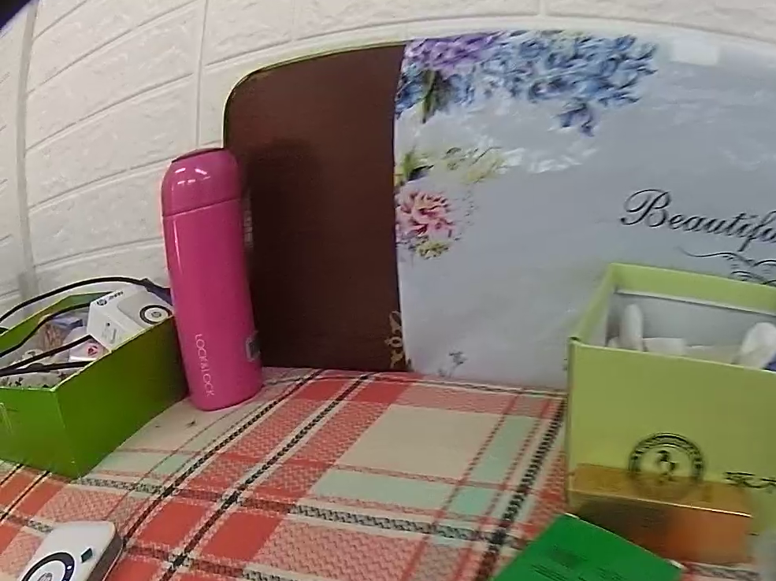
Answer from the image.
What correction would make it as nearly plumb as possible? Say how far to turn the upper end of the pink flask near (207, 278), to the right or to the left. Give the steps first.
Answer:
Ends: upper (204, 148); lower (223, 408)
Axis, lower to upper (right, down, forward): x=-0.05, y=-0.98, z=-0.18
Up: x=-0.08, y=-0.96, z=-0.28
Result: turn it left by 4°
